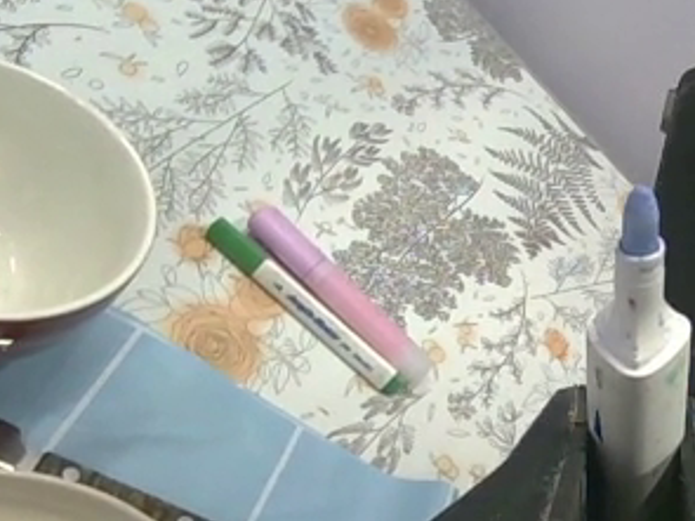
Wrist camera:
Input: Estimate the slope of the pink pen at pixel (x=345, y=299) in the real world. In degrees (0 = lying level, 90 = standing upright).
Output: 4°
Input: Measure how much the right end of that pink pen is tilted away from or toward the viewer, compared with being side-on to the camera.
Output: 3° away from the viewer
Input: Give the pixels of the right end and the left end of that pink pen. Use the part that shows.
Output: (x=433, y=382) and (x=253, y=212)
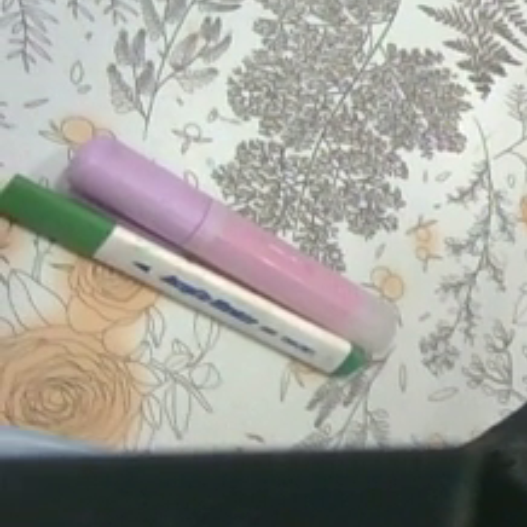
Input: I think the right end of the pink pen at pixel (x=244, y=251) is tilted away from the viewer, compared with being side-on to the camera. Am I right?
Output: Yes
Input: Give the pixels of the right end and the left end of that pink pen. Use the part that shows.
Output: (x=391, y=339) and (x=78, y=152)
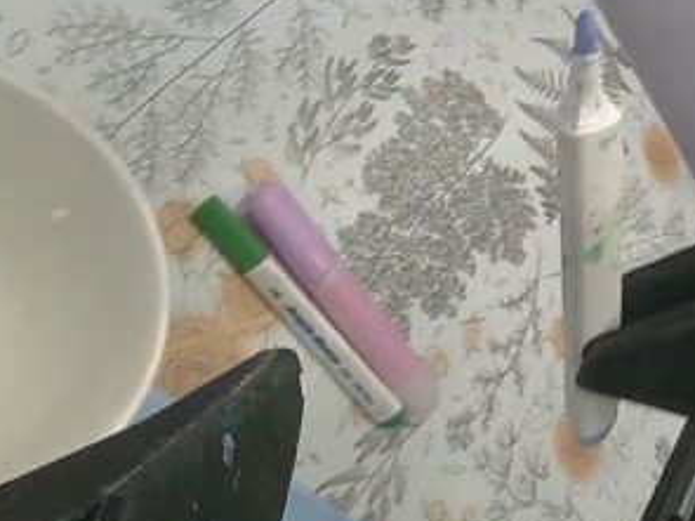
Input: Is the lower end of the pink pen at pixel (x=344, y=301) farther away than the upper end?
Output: Yes
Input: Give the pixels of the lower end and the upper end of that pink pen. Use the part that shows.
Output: (x=433, y=411) and (x=254, y=188)
